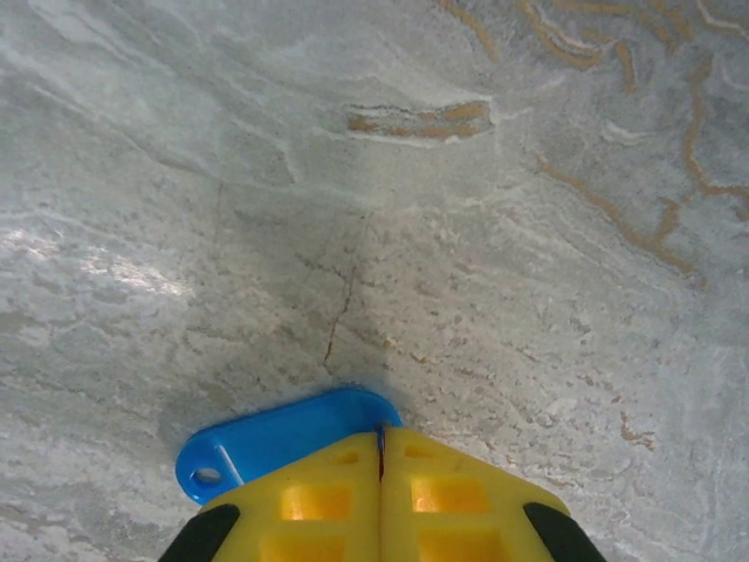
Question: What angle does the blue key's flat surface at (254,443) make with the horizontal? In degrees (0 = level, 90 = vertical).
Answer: 7°.

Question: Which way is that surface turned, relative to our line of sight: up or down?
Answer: Down.

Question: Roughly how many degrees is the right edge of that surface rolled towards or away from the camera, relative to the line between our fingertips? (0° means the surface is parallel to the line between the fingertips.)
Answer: 3° away from the camera.

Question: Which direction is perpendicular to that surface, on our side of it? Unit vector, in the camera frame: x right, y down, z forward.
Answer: (0.05, 0.28, -0.96)

